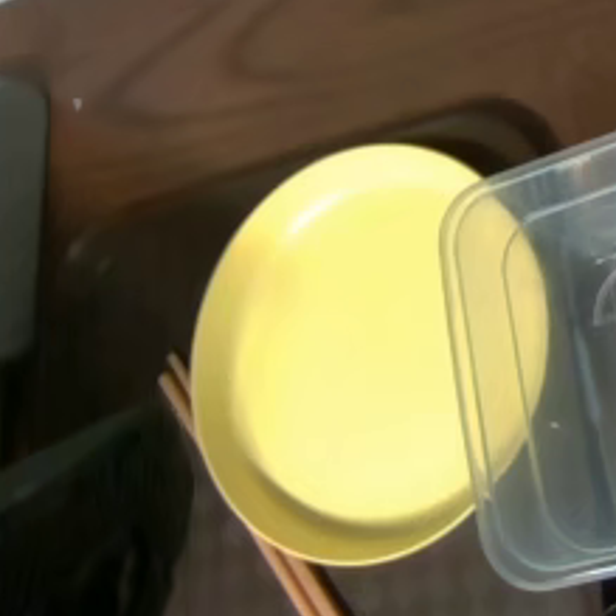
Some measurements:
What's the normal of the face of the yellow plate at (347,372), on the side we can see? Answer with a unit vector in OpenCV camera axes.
[-0.60, -0.13, -0.79]

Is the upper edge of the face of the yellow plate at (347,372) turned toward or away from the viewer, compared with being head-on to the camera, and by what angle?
5° away

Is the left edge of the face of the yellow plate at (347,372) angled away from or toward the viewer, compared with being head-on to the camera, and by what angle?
35° away

